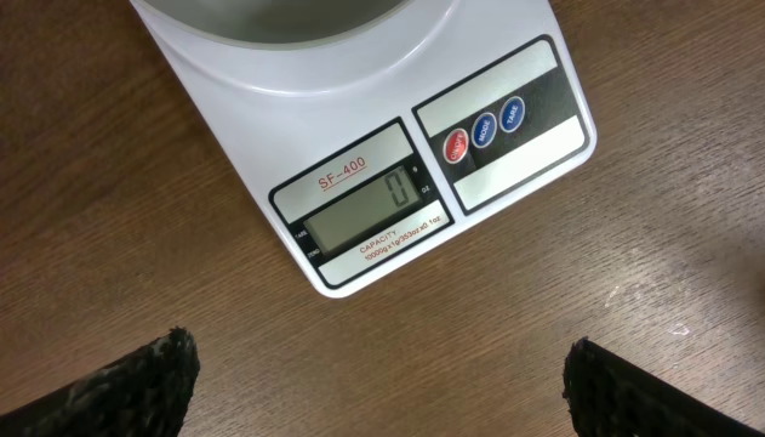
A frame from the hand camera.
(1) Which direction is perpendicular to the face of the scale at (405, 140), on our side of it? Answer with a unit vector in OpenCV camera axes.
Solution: x=0.09, y=0.25, z=-0.96
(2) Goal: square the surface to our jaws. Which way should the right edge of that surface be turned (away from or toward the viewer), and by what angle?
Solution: turn it toward the viewer by 6 degrees
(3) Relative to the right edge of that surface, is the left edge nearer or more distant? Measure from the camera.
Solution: nearer
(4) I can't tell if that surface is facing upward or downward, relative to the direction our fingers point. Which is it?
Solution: up
